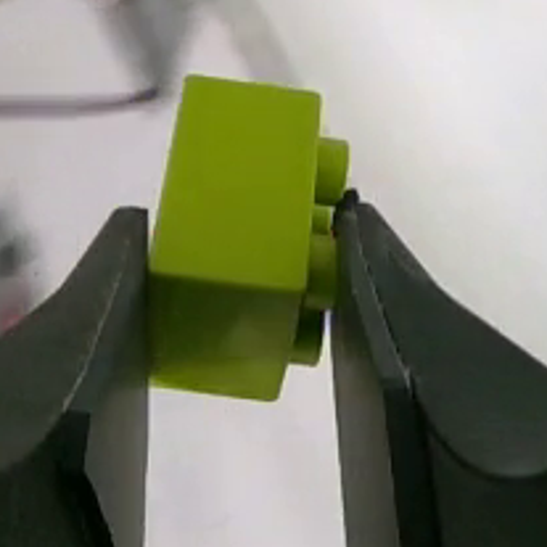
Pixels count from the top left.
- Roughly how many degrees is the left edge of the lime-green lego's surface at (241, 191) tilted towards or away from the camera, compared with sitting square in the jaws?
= 1 degree towards
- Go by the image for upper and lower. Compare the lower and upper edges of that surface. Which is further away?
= upper
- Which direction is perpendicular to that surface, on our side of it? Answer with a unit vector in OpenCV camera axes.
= (0.03, -0.51, -0.86)
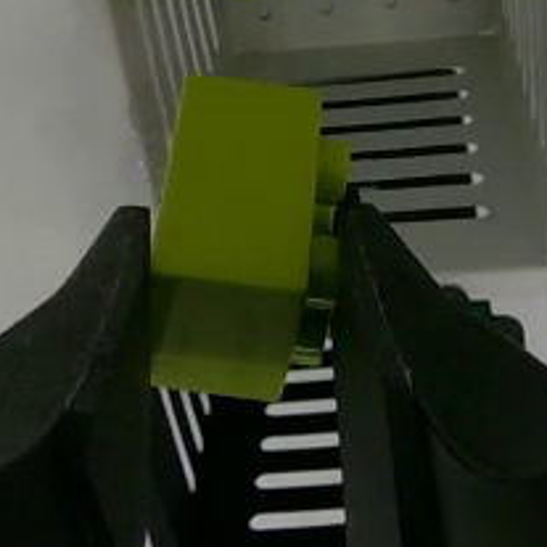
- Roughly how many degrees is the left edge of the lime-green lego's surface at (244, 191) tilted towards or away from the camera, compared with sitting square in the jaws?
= 2 degrees towards
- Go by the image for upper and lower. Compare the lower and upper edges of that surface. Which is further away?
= upper
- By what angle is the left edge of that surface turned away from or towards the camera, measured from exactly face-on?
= 2 degrees towards
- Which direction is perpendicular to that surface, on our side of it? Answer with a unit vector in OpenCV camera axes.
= (0.05, -0.26, -0.96)
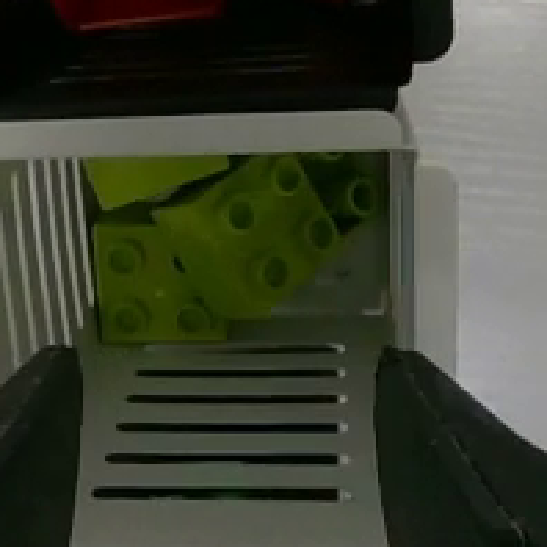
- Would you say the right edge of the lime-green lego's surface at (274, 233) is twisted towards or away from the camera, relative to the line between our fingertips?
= away
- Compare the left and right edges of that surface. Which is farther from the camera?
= right
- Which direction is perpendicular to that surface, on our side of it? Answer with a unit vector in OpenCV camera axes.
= (0.53, 0.08, -0.85)
